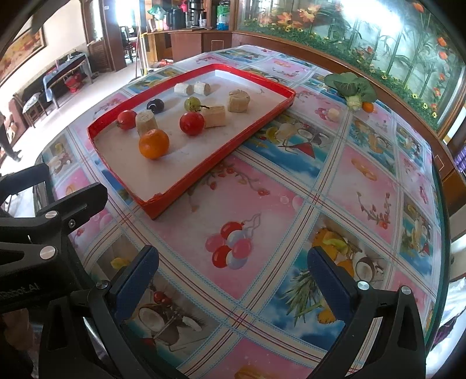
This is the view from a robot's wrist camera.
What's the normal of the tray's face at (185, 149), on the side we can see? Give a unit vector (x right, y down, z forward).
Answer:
x=0.07, y=-0.53, z=-0.85
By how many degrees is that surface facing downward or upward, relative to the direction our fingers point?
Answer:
Upward by 45°
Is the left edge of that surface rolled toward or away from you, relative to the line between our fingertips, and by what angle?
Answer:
Toward me by 4°
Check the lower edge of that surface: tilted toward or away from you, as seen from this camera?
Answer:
Toward me
